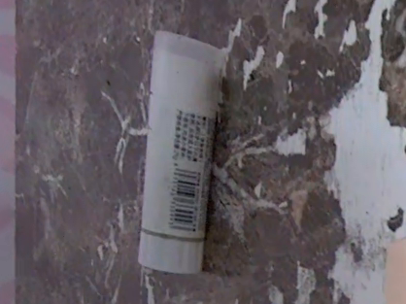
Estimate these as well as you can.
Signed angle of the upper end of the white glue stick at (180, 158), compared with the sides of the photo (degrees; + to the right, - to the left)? 4
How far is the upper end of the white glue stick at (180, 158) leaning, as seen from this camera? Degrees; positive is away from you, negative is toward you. -4
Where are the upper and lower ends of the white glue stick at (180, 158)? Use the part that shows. (188, 37) and (172, 272)
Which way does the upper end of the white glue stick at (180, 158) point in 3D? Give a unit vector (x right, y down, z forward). [0.15, -0.99, -0.05]
